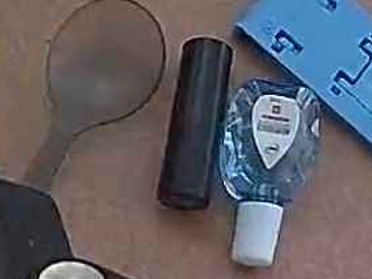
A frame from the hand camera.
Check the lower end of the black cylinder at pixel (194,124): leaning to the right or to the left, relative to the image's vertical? left
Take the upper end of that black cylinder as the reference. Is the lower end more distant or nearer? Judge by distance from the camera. nearer
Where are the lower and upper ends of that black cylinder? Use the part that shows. (177,211) and (208,36)
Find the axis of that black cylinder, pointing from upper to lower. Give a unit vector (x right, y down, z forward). x=-0.16, y=0.93, z=-0.33
